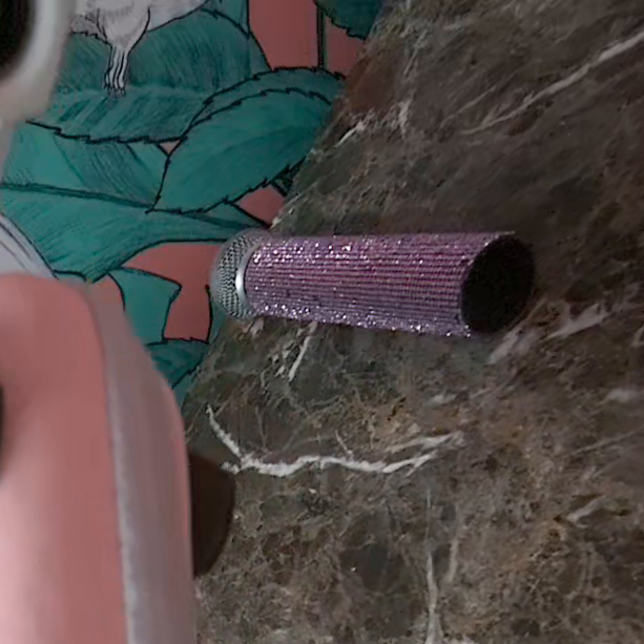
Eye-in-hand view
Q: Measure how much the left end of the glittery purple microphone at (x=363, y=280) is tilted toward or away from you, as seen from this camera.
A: away by 56 degrees
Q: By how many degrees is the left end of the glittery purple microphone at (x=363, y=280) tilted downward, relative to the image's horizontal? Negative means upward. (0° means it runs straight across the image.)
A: -3
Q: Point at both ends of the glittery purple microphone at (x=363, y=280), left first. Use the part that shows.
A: (x=212, y=272) and (x=536, y=290)
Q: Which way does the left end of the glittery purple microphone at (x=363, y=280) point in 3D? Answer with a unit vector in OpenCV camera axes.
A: x=-0.56, y=-0.12, z=0.82
